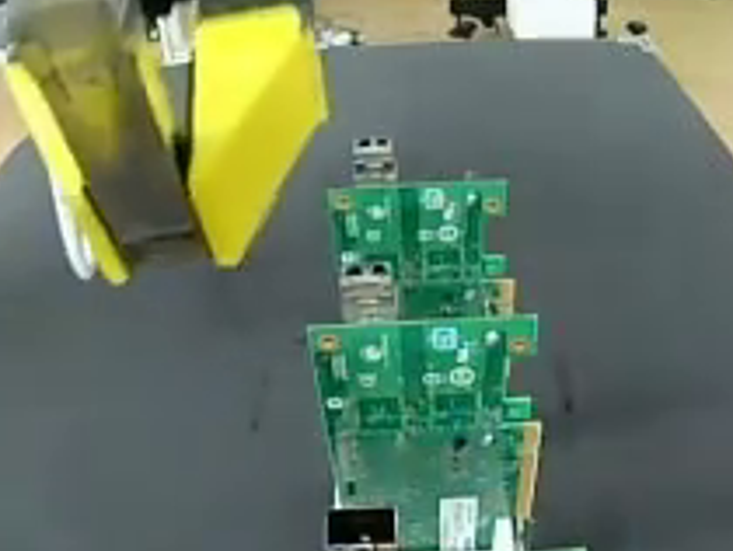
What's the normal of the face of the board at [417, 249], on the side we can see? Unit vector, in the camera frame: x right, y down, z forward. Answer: x=-0.05, y=0.59, z=-0.81
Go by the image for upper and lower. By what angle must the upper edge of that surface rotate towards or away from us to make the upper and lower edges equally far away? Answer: turn it away from us by 34 deg
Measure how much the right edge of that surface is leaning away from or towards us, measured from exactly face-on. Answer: 0 deg
